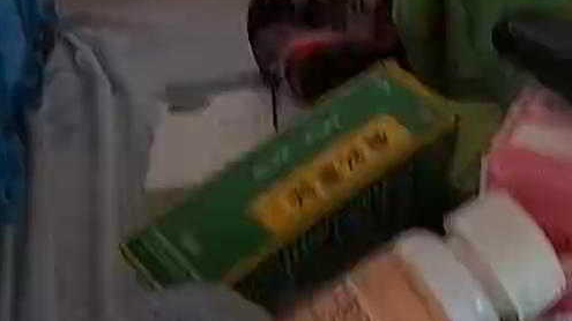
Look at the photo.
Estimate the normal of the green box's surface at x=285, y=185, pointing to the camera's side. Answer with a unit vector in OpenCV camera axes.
x=-0.26, y=-0.71, z=-0.65
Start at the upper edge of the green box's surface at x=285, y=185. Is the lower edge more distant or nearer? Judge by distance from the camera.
nearer
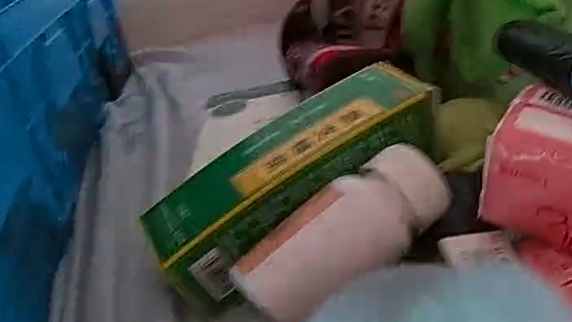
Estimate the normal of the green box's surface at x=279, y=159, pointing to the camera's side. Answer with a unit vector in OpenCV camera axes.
x=-0.35, y=-0.72, z=-0.60
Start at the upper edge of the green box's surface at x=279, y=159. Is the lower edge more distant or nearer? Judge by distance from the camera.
nearer
